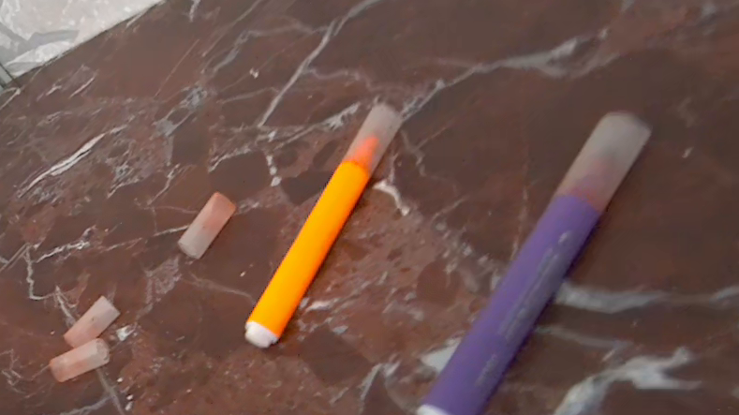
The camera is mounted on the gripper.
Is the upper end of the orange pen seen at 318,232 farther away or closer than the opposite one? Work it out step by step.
Ends: upper 390,107; lower 254,345
Axis, lower to upper (right, down, forward): (0.38, -0.77, 0.51)
Result: farther away
